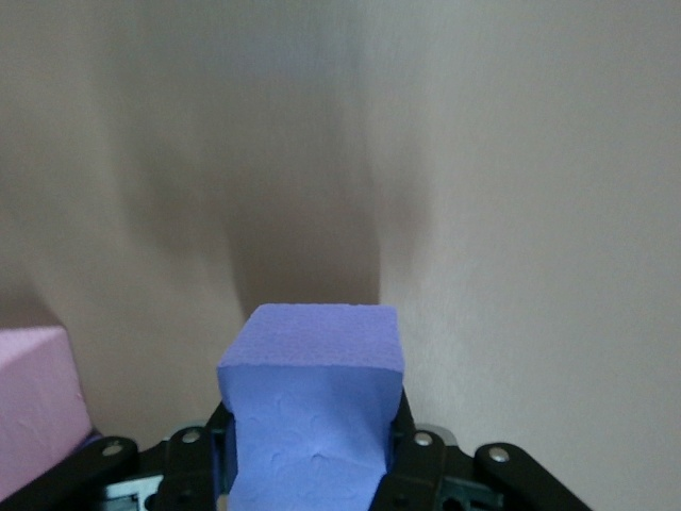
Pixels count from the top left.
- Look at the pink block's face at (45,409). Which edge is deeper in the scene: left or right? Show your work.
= Normal (right, down, forward): [0.99, -0.07, -0.09]
Result: Right
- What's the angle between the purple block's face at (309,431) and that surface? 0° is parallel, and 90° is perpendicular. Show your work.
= Normal (right, down, forward): [-0.05, 0.19, -0.98]
Other normal: [0.99, -0.07, -0.09]
Result: 88°
